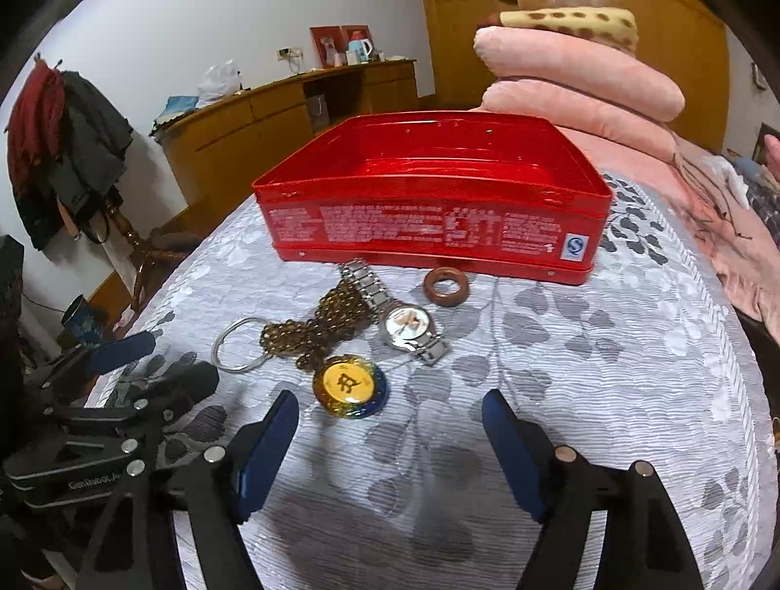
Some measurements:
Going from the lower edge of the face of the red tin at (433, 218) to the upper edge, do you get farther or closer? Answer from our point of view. closer
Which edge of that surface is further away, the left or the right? left
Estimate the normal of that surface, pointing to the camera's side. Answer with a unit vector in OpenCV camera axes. x=-0.25, y=0.69, z=-0.68
